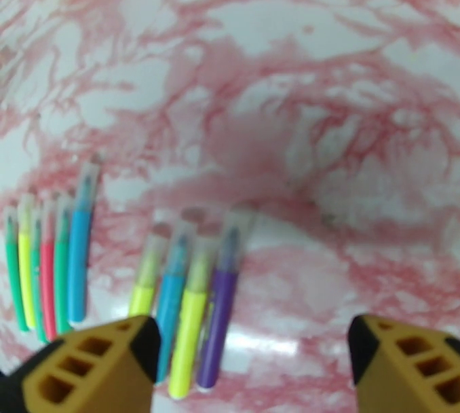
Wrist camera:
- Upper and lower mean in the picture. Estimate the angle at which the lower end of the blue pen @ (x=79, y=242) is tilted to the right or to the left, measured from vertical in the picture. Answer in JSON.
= {"direction": "left", "degrees": 5}
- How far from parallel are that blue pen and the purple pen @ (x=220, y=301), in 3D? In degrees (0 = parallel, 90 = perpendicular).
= 6°
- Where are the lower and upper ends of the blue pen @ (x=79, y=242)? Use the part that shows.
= (x=77, y=323) and (x=90, y=161)
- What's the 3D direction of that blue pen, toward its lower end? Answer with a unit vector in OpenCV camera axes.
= x=-0.18, y=0.98, z=0.01
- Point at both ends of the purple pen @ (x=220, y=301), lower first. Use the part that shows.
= (x=204, y=390) and (x=238, y=209)
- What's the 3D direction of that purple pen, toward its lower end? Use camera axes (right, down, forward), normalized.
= x=-0.20, y=0.97, z=-0.10
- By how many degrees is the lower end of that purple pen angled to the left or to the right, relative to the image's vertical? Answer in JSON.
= {"direction": "left", "degrees": 11}
